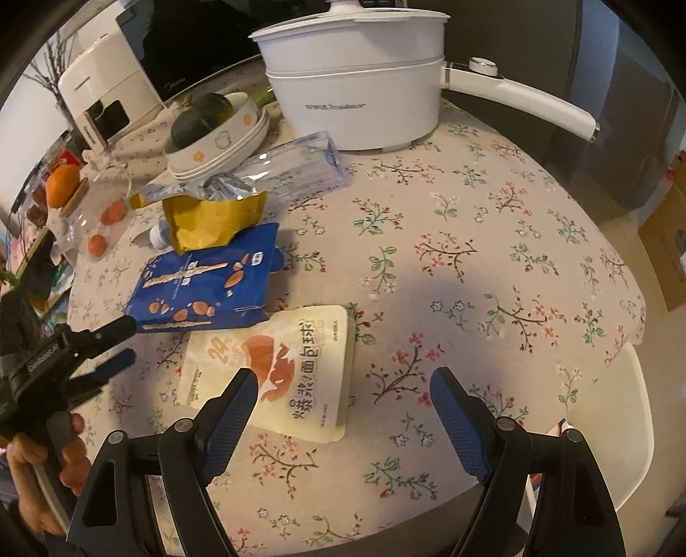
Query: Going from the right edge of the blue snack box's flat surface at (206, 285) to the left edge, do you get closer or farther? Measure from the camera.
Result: Farther.
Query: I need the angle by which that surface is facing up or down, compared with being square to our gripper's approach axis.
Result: Up by 44 degrees.
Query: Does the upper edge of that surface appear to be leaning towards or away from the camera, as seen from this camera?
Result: Away.
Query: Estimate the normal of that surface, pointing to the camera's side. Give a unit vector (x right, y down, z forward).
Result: (-0.18, -0.55, -0.81)
